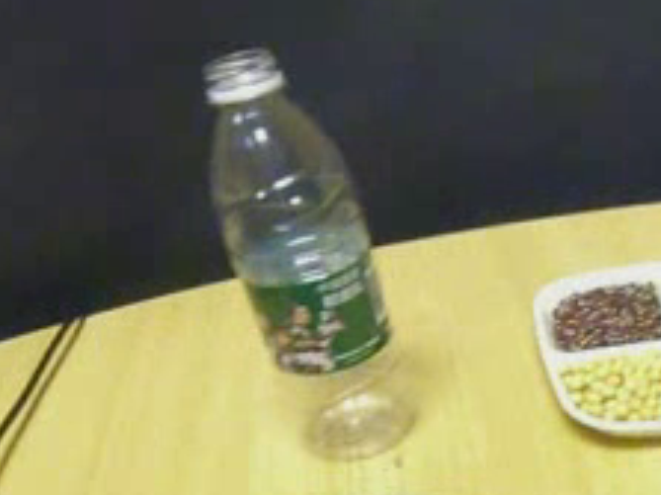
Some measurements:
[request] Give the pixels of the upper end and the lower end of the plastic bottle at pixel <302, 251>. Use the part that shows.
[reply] <234, 52> and <368, 453>
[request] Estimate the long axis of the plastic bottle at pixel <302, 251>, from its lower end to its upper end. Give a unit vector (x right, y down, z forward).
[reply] [-0.25, -0.93, -0.28]
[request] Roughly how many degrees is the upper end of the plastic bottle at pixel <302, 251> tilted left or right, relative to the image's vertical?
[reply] 19° left
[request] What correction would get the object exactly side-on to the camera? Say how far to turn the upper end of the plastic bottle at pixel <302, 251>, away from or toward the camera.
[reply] Turn it 17° away from the camera
